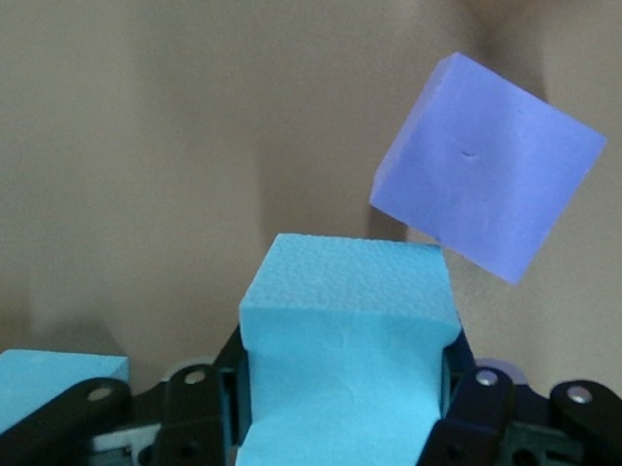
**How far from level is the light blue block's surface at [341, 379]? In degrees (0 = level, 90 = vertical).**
2 degrees

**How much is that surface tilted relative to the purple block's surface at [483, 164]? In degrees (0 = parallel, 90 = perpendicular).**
3 degrees

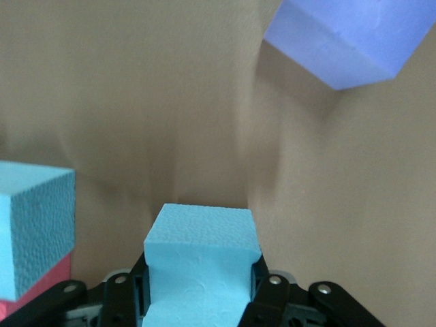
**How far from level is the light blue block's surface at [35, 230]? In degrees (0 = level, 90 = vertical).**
90 degrees

